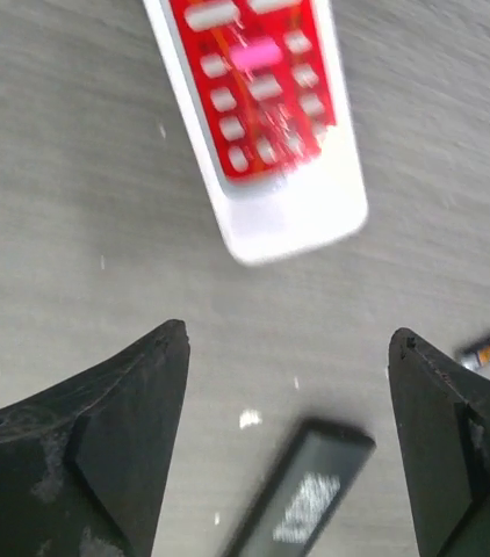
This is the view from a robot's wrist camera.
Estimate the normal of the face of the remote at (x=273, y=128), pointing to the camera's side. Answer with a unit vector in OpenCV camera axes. [0.13, 0.43, -0.89]
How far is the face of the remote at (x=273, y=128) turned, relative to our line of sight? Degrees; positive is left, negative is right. -10
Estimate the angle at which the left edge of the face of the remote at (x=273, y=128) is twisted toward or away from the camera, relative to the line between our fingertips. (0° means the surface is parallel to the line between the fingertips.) Toward the camera by 13°.
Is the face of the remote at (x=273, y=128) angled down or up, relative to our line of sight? Down.
